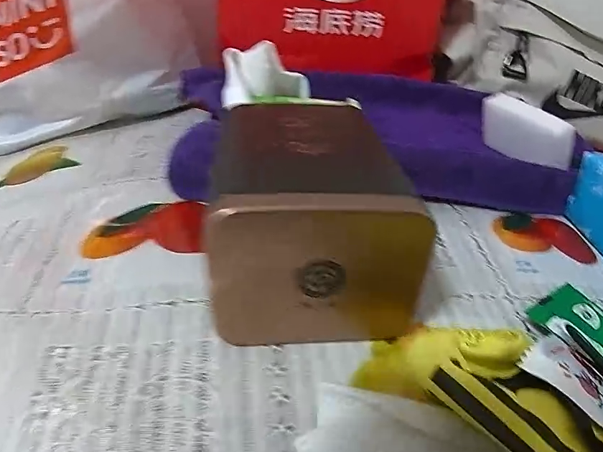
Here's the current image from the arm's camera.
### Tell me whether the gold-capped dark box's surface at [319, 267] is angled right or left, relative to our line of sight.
Right

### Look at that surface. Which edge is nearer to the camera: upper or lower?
The upper edge

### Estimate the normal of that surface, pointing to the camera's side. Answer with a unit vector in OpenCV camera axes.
[0.11, 0.50, -0.86]

